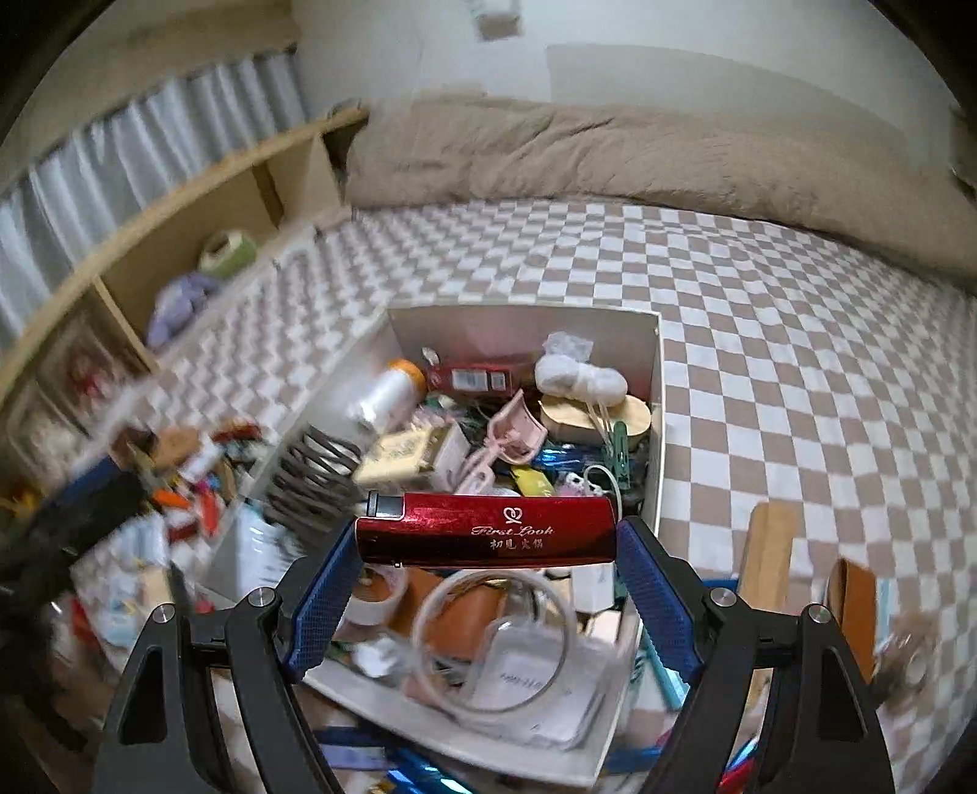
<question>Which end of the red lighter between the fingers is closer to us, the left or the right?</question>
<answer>left</answer>
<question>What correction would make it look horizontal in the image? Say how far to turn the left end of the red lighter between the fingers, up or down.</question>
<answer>turn it down by 1°</answer>
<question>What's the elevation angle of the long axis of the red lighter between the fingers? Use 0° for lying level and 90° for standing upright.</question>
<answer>17°</answer>
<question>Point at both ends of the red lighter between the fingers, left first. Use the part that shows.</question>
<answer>(355, 525) and (615, 532)</answer>
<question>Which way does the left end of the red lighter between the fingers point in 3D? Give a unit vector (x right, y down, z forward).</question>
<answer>[-0.99, -0.07, -0.12]</answer>
